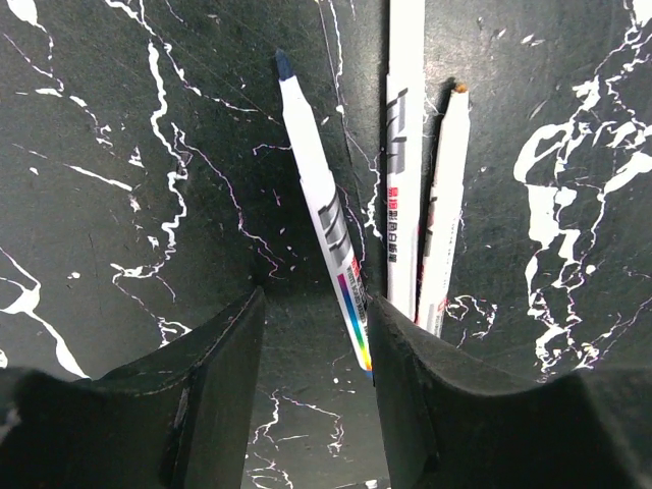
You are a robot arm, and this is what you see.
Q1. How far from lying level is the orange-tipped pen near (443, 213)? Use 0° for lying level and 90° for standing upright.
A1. 3°.

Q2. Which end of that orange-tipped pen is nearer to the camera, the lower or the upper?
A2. The upper end.

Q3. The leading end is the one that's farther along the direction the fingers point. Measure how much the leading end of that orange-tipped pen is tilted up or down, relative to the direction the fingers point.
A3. Up by 73°.

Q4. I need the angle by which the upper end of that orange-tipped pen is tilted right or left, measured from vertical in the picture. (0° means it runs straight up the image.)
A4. Right by 7°.

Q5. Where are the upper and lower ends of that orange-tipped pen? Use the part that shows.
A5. (460, 84) and (427, 335)

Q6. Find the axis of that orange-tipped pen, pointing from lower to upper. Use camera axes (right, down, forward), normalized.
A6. (-0.04, -0.84, -0.54)

